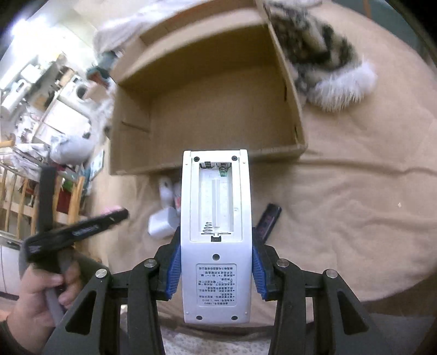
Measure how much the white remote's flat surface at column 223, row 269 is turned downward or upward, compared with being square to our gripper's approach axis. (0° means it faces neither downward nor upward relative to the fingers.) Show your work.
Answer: Normal (right, down, forward): [-0.03, -0.33, -0.94]
Fingers: [-0.01, -0.19, 0.98]
Result: 30 deg up
